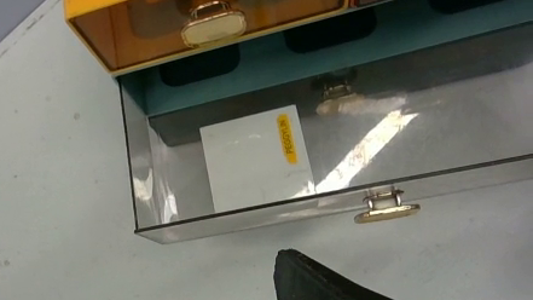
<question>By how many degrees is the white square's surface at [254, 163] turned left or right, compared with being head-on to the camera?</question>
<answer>left by 5°</answer>
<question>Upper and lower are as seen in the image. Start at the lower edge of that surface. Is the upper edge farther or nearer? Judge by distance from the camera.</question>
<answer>farther</answer>
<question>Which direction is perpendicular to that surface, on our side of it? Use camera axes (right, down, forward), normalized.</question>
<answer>x=-0.06, y=-0.33, z=-0.94</answer>
